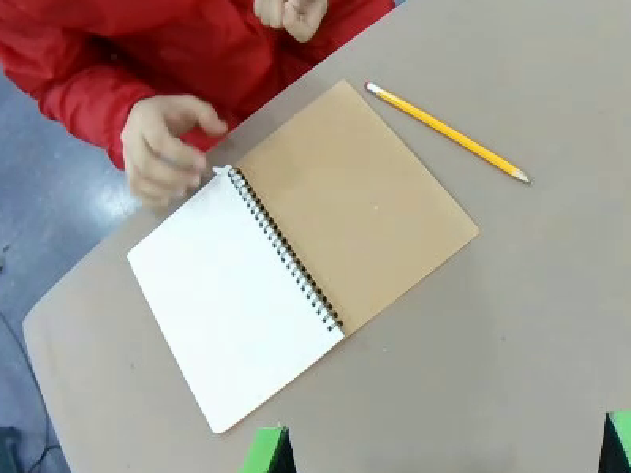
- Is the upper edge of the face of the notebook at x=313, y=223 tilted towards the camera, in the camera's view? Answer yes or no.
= no
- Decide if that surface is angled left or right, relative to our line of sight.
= left
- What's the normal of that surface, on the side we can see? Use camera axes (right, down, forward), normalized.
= [-0.37, -0.33, -0.87]
